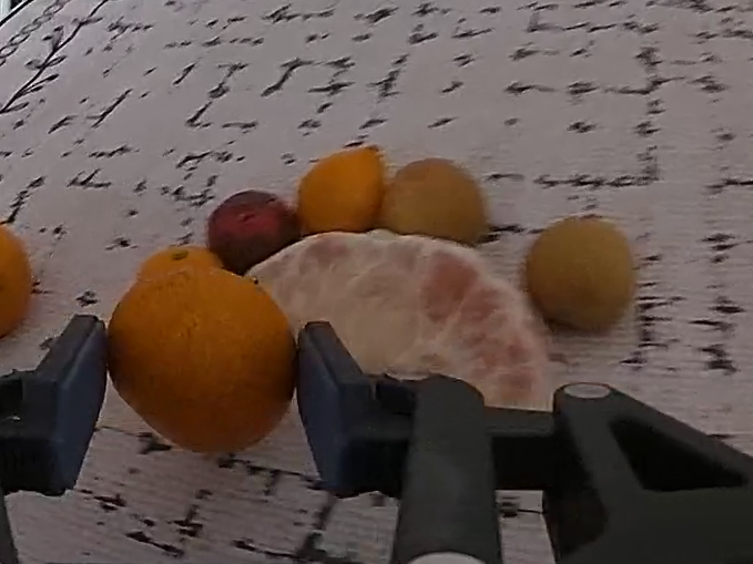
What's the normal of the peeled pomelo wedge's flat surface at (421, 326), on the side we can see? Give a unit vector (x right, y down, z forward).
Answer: x=-0.38, y=-0.47, z=-0.80
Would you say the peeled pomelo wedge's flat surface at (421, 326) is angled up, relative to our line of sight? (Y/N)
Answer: Y
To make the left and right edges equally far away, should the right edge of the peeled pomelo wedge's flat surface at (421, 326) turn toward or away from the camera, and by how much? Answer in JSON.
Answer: {"turn": "away", "degrees": 22}
